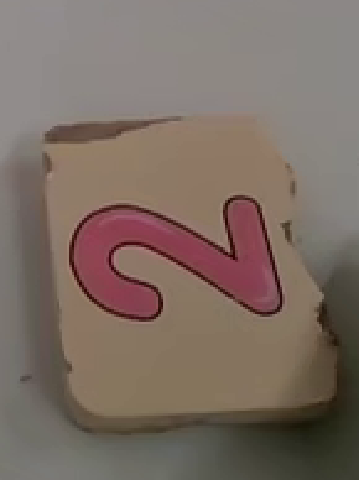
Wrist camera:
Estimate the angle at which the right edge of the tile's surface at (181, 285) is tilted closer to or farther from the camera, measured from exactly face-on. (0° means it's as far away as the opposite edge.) 11 degrees farther
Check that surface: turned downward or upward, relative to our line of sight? up
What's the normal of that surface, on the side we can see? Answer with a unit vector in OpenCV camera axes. [0.17, -0.49, -0.86]
